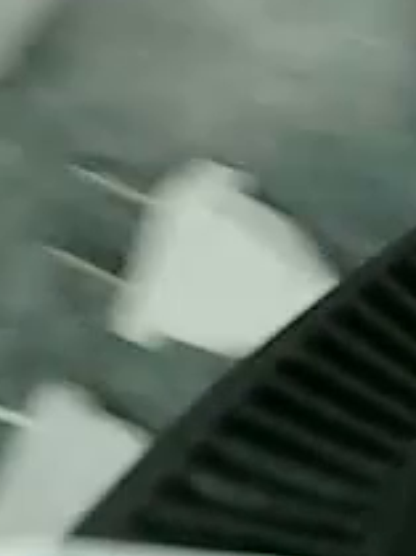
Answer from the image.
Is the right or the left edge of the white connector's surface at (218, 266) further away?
Left.
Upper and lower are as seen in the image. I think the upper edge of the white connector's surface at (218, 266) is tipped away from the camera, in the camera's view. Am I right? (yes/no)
No.
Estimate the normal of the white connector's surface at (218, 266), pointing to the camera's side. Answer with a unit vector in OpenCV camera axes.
(-0.50, 0.28, -0.82)
